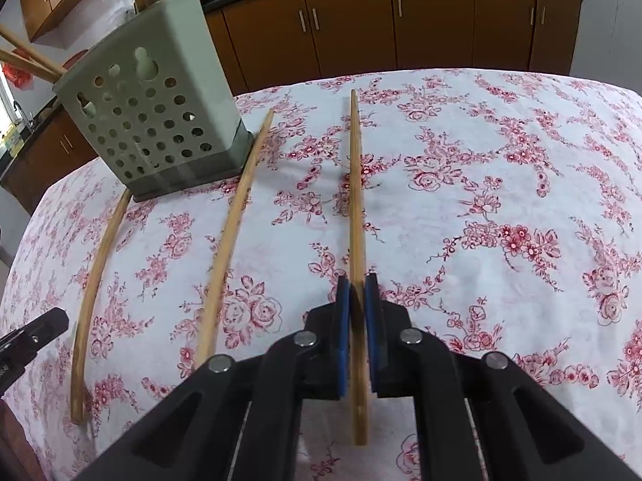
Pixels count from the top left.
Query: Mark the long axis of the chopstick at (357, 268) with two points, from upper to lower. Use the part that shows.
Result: (354, 89) and (359, 445)
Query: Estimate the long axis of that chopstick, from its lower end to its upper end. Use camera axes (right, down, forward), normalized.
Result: [0.06, -0.84, 0.55]
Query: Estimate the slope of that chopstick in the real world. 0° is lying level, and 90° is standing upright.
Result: 0°
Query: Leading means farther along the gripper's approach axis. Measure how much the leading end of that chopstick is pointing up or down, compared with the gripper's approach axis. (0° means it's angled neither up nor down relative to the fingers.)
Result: 37° up
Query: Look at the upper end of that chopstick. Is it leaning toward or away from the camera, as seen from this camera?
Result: away
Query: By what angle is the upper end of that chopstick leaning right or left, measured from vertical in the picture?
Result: 1° left
